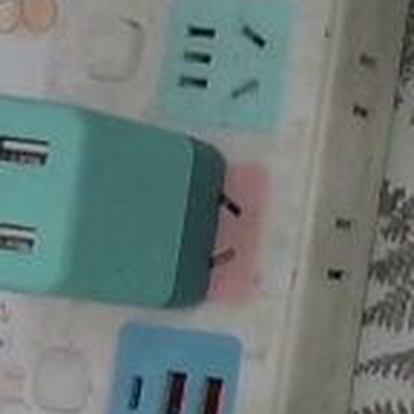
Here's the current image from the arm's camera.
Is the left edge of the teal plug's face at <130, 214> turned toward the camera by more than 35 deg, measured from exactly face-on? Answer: Yes
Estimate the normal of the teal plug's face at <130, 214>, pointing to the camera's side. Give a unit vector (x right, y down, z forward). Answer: (0.79, -0.03, -0.61)
